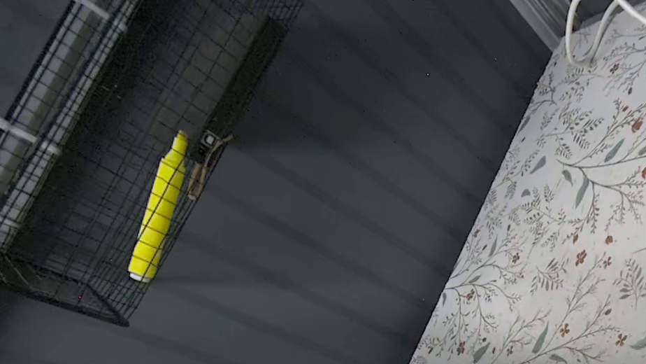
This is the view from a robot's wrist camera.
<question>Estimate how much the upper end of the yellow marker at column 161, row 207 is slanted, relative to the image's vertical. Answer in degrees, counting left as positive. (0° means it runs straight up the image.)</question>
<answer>-17</answer>
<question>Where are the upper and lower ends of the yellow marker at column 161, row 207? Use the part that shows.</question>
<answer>column 184, row 132 and column 139, row 282</answer>
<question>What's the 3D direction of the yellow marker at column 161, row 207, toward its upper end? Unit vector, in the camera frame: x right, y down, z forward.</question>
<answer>x=0.37, y=-0.92, z=0.10</answer>
